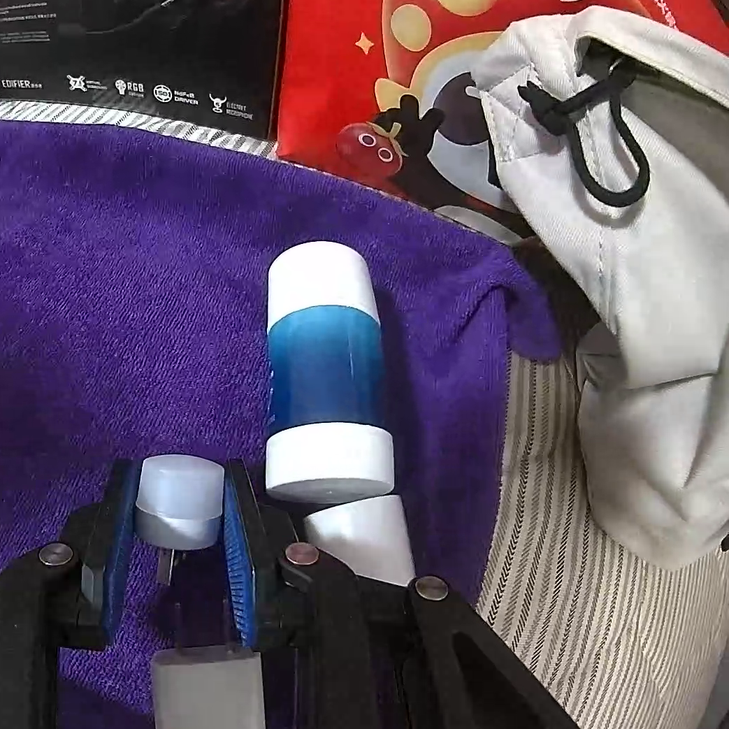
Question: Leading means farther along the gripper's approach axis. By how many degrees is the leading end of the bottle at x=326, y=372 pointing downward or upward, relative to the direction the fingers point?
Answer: upward by 48 deg

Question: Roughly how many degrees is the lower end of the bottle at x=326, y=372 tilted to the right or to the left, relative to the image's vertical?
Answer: to the right by 3 deg

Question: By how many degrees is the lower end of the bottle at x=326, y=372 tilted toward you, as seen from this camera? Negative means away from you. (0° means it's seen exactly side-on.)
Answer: 29

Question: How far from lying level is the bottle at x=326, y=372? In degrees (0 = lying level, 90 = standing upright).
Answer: 0 deg

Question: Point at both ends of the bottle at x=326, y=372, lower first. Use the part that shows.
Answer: x=329, y=504 and x=313, y=241

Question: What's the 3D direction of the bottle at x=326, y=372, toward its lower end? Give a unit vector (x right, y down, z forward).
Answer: [0.10, 0.89, -0.45]

